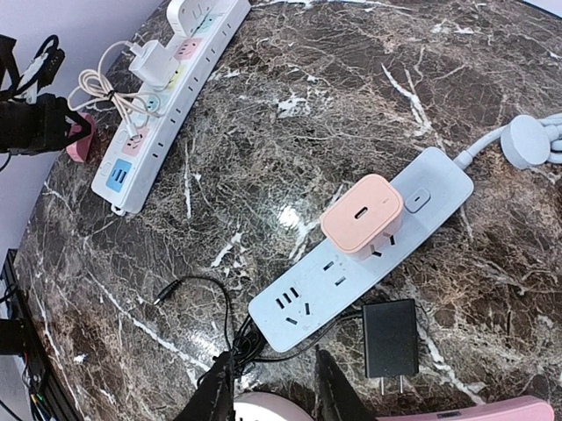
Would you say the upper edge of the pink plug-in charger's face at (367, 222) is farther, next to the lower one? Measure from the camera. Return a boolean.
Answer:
true
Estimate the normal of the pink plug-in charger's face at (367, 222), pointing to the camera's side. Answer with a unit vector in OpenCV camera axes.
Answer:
(-0.36, -0.25, -0.90)
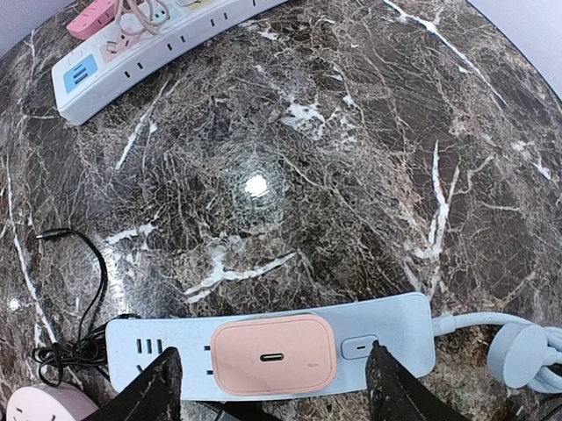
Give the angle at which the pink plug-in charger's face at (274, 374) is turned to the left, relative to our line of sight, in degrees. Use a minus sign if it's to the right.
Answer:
6
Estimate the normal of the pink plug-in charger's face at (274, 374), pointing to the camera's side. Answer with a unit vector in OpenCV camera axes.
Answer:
(-0.08, -0.30, -0.95)
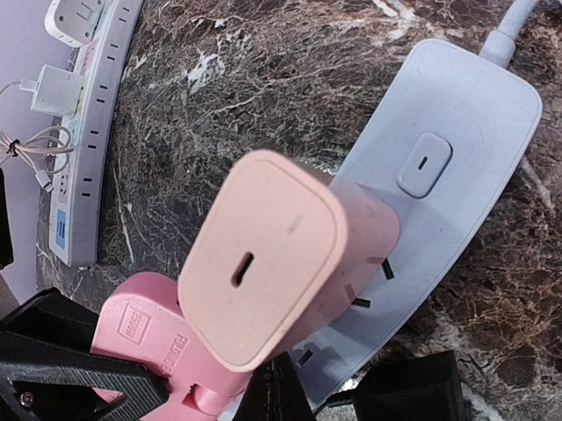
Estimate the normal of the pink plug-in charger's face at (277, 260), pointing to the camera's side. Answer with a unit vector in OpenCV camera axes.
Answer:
(-0.54, -0.05, -0.84)
